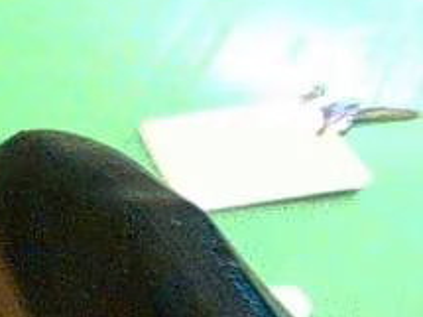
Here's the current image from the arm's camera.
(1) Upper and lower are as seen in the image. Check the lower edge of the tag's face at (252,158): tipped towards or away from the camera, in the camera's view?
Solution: towards
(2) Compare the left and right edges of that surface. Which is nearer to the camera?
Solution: the left edge
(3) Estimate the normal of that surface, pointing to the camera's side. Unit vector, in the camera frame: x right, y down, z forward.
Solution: [0.29, -0.66, -0.69]
